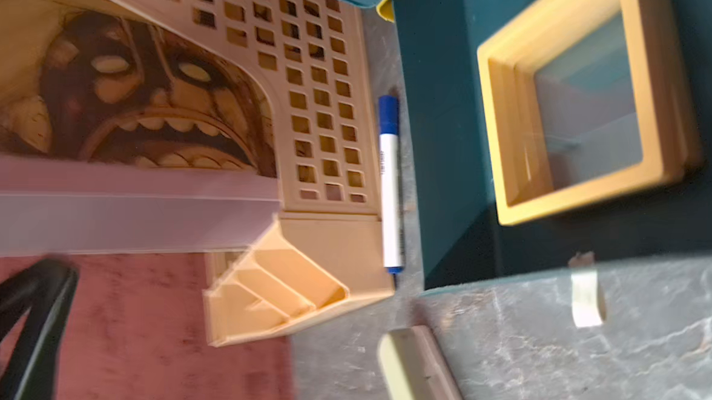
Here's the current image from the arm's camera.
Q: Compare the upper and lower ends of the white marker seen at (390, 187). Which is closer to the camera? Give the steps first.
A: Ends: upper (387, 95); lower (393, 273)
Axis, lower to upper (right, down, forward): [-0.01, -0.99, 0.12]
Result: the lower end
